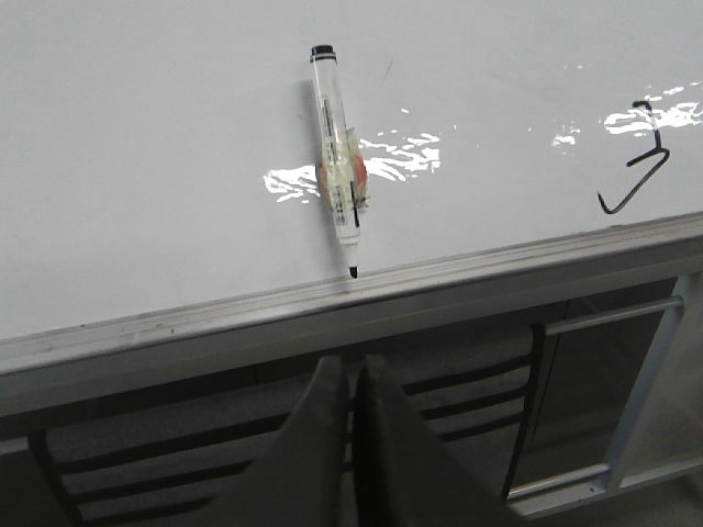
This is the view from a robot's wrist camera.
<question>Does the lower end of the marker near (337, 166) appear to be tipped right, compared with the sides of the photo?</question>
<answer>yes</answer>
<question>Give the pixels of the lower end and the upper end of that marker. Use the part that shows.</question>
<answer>(354, 278) and (320, 45)</answer>
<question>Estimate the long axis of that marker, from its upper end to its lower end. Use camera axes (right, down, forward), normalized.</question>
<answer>[0.14, 0.98, 0.16]</answer>
